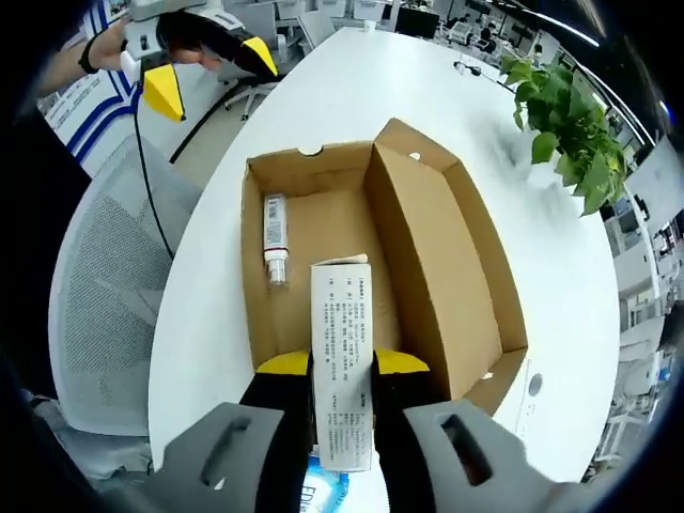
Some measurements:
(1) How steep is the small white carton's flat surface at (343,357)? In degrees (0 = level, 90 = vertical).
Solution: 8°.
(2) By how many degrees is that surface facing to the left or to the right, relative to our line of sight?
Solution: Right by 3°.
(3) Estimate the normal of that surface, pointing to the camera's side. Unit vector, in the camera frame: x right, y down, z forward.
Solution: x=0.04, y=-0.23, z=-0.97
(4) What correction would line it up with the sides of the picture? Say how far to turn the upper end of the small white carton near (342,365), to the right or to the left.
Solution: Turn it right by 1°.
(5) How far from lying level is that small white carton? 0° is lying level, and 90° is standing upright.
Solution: 8°.
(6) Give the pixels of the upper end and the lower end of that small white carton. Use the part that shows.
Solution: (342,255) and (344,472)
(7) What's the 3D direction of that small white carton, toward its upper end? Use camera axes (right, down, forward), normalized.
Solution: x=-0.01, y=-0.97, z=0.23
